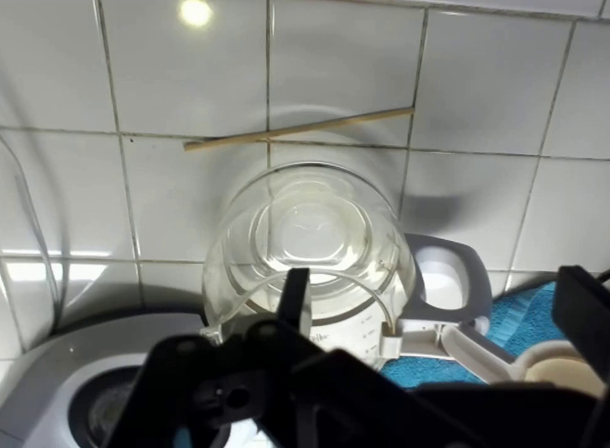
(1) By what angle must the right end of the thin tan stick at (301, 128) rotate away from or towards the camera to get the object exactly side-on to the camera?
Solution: turn it away from the camera by 3 deg
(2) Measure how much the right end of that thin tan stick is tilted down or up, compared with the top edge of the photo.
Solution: up by 10 deg
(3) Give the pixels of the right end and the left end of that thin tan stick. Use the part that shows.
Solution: (414, 109) and (184, 148)
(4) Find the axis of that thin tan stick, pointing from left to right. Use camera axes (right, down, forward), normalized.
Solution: x=0.98, y=-0.17, z=-0.08
